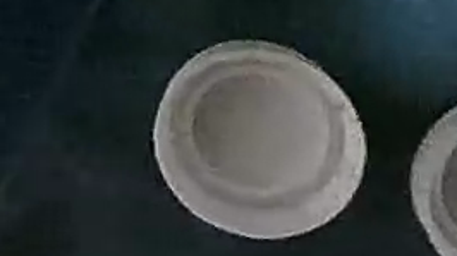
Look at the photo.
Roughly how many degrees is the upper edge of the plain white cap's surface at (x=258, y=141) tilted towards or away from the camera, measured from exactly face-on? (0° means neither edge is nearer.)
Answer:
towards by 11°
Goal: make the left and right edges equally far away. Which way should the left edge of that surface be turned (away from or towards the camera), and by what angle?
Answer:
0°
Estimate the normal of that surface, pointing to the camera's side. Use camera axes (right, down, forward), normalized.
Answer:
(-0.03, 0.17, -0.98)
